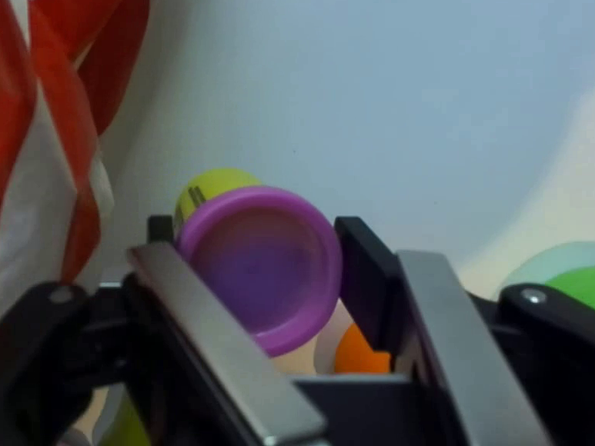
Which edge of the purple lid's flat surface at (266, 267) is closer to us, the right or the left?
The left edge

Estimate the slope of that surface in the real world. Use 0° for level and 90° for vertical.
6°

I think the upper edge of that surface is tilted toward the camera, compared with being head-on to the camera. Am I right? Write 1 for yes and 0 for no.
1

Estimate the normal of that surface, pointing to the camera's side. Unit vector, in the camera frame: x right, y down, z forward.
(0.30, 0.27, -0.92)

